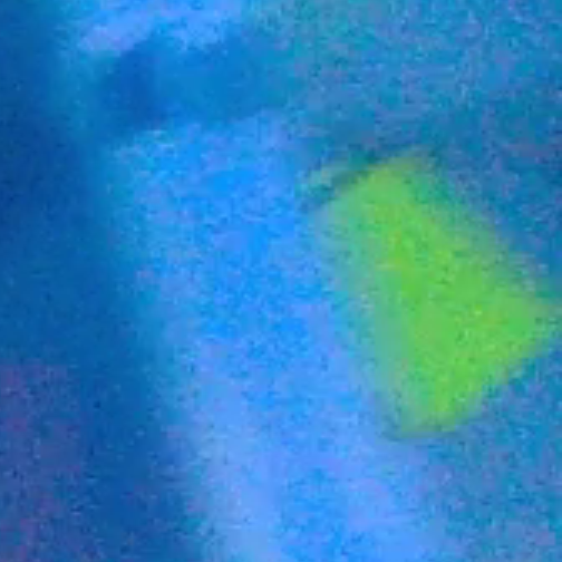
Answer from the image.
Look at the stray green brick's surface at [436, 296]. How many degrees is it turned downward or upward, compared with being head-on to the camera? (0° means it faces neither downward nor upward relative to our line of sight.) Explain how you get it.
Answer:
Normal (right, down, forward): (0.50, -0.29, -0.81)
Result: Upward by 20 degrees.
